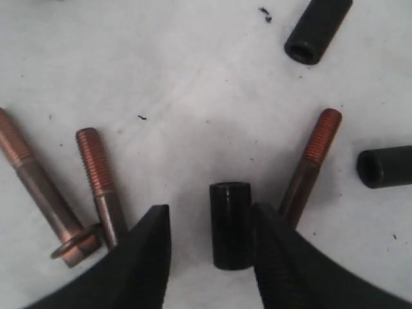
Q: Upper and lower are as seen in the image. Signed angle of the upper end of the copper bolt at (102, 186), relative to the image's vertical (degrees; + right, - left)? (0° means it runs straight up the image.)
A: -16
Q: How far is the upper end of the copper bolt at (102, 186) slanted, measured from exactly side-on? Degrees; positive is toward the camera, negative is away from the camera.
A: -6
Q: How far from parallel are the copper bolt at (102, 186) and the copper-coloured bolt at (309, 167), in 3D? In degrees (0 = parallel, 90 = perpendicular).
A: 45°
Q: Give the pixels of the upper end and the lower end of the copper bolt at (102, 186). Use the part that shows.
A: (85, 128) and (119, 245)
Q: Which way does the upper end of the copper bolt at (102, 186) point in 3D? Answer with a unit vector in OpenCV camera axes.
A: (-0.32, -0.94, 0.10)
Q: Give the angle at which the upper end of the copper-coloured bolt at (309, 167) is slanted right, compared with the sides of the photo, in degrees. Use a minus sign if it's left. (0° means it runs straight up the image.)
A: 24
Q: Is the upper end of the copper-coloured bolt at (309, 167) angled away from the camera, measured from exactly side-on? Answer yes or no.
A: yes
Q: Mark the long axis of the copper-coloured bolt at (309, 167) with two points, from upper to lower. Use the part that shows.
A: (334, 109) and (285, 223)
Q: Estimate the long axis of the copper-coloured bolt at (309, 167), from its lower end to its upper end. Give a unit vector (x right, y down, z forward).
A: (0.44, -0.89, 0.11)
